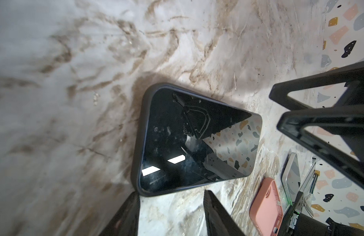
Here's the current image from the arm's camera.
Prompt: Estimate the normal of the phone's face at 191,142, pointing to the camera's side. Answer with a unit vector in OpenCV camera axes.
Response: x=0.60, y=0.06, z=-0.80

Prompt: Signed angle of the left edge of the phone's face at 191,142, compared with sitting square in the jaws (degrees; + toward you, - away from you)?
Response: 32

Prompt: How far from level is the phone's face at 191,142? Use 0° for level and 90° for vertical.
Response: 2 degrees.

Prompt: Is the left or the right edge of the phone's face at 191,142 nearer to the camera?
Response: Left.

